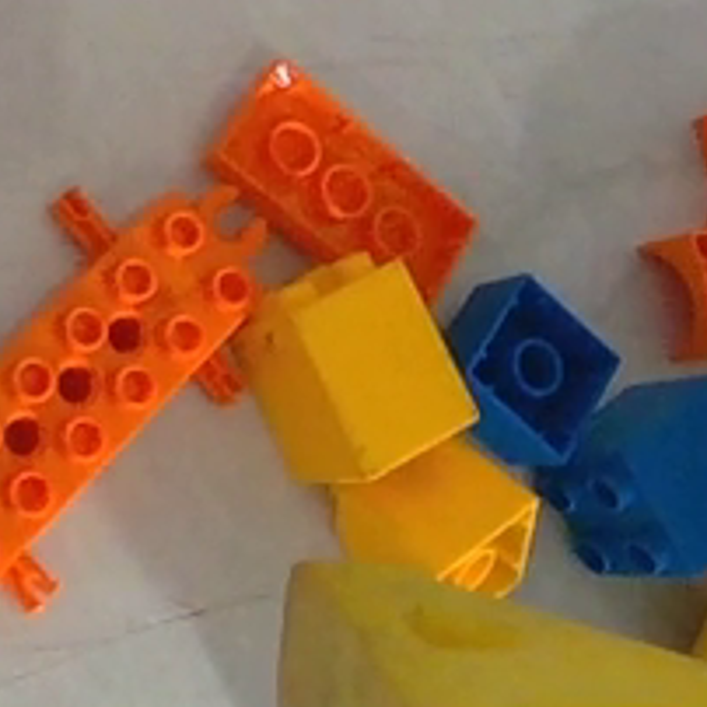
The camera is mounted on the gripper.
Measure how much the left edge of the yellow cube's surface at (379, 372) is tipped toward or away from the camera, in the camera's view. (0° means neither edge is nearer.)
33° toward
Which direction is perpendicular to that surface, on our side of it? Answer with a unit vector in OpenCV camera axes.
(0.53, -0.13, -0.84)
